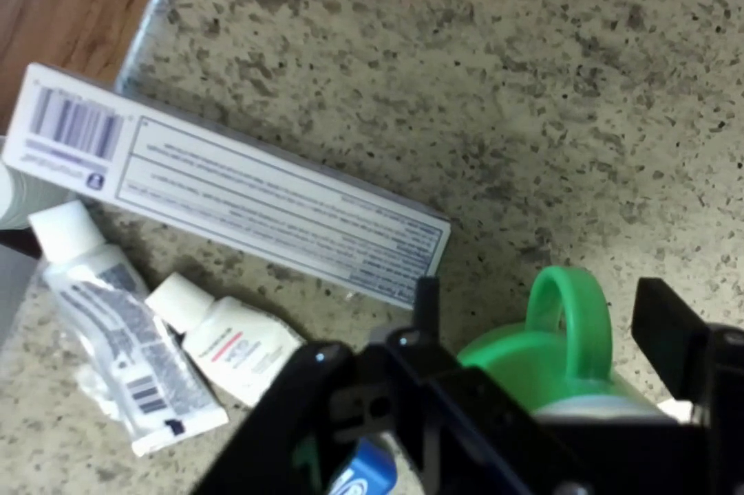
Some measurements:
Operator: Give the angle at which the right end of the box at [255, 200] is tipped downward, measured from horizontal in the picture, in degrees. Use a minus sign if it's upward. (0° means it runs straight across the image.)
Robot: 21
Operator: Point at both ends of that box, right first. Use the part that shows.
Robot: [435, 270] and [11, 105]
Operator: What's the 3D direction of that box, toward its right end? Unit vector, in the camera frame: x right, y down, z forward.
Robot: x=0.93, y=0.36, z=0.04
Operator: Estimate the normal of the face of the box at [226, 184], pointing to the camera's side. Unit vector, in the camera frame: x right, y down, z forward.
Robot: x=-0.02, y=0.17, z=-0.98
